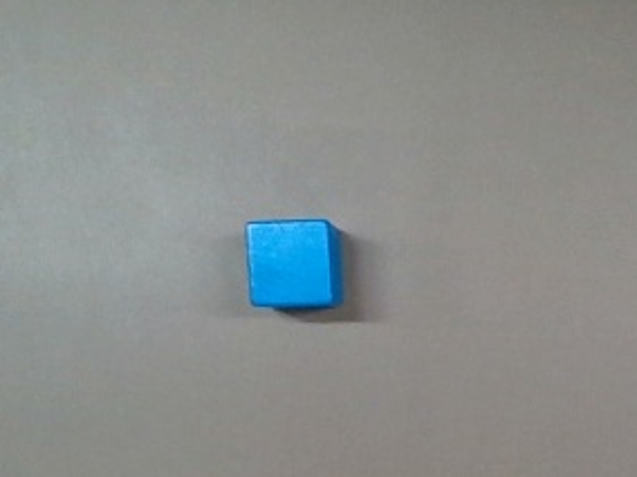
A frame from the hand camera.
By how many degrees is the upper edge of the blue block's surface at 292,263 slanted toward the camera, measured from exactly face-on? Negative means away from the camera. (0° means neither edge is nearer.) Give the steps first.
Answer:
Normal (right, down, forward): (-0.14, -0.10, -0.99)
Result: -4
